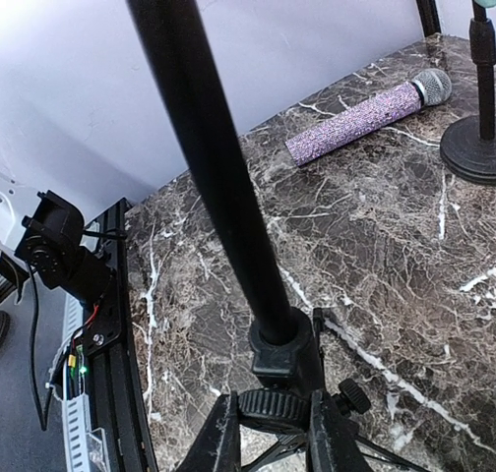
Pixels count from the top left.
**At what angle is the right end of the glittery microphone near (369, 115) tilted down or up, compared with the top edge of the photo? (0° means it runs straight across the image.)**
25 deg up.

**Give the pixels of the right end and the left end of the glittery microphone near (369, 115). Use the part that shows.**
(449, 79) and (291, 154)

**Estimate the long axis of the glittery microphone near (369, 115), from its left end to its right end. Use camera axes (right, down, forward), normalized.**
x=0.87, y=-0.45, z=-0.22

